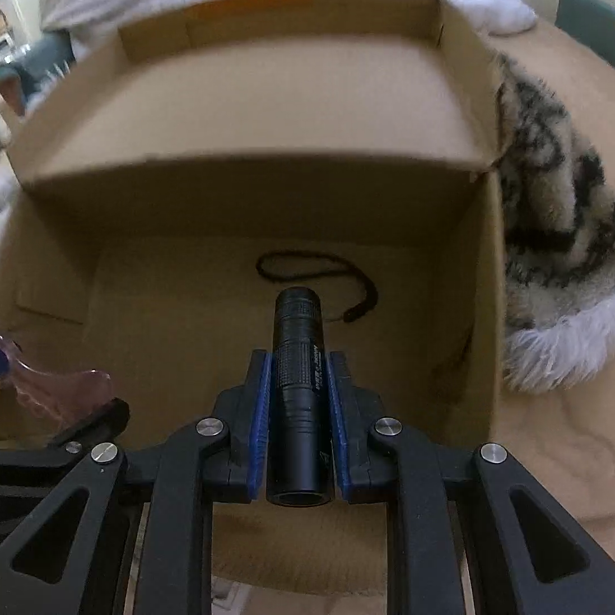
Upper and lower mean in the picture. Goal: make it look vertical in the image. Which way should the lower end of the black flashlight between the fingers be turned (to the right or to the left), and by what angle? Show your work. Ends: lower column 300, row 507; upper column 297, row 286
Result: turn it 1° left
